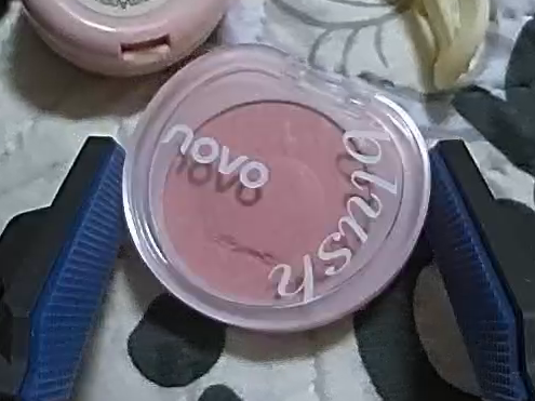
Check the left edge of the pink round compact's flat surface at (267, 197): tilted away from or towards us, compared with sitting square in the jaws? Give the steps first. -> Normal (right, down, forward): (-0.18, -0.23, -0.96)
Line between the fingertips: (1.00, 0.00, -0.01)
Result: away
